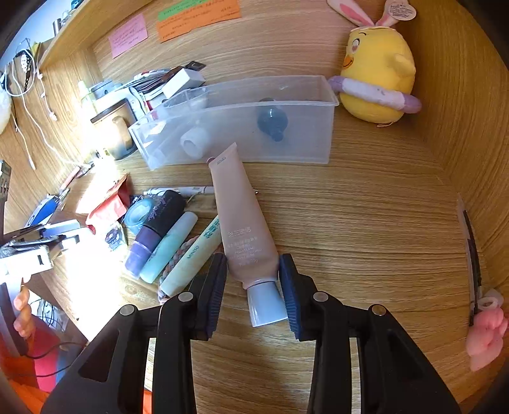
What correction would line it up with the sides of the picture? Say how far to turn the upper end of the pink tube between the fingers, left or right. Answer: turn it 17 degrees right
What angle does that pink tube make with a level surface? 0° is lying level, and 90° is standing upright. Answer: 10 degrees
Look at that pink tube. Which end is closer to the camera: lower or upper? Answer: the lower end
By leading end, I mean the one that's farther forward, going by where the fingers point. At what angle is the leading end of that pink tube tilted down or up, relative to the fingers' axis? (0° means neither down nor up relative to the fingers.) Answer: 41 degrees up
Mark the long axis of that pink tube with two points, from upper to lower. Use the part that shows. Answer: [219, 147] and [272, 323]
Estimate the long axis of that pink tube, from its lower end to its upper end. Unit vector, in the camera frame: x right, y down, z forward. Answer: x=-0.28, y=-0.78, z=0.56
